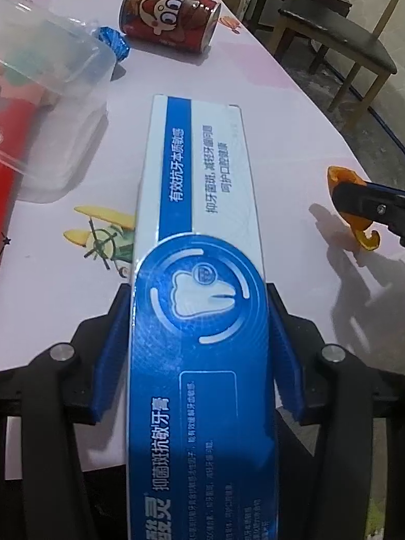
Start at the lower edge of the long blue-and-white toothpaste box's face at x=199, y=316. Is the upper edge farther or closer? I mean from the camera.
farther
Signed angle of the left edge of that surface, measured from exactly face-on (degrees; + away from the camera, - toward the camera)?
-11
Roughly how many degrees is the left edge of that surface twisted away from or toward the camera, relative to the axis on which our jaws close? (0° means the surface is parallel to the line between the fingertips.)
toward by 9°
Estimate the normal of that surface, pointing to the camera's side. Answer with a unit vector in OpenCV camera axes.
x=0.20, y=-0.39, z=-0.90
